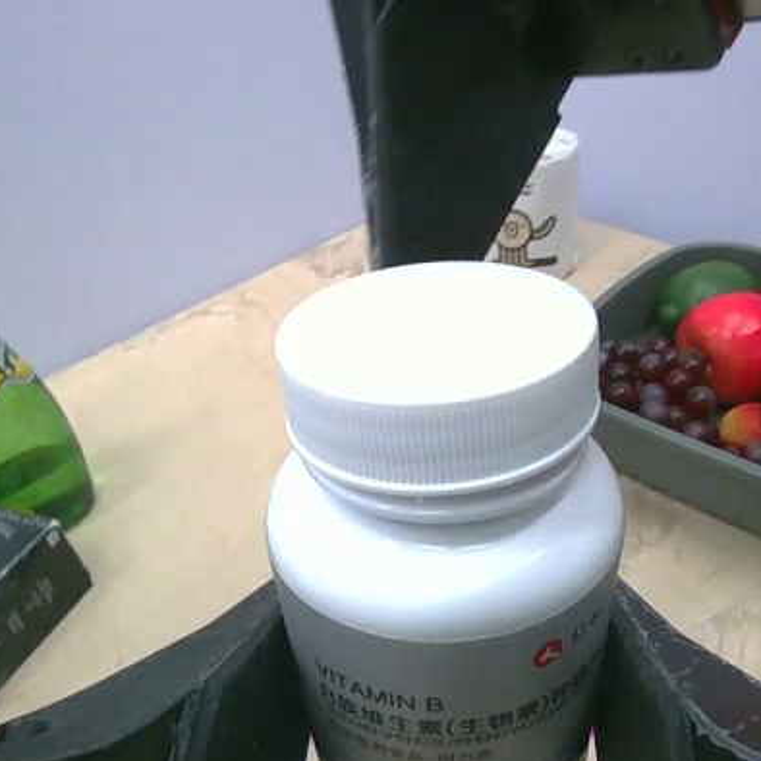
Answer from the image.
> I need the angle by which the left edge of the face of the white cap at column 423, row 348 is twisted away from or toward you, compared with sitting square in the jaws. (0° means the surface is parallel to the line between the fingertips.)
Away by 1°
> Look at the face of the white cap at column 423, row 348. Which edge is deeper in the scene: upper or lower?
Upper
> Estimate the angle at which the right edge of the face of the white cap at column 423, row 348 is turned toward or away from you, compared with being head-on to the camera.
Toward by 7°
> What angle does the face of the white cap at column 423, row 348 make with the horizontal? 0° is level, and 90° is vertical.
5°
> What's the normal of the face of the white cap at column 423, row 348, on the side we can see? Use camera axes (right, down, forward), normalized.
[-0.10, -0.86, -0.50]
